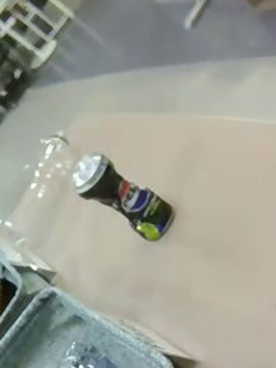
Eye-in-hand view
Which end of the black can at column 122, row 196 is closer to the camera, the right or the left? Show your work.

Ends: right column 168, row 227; left column 76, row 166
Axis, left to right (right, down, forward): (0.74, 0.49, 0.46)
Result: The left end

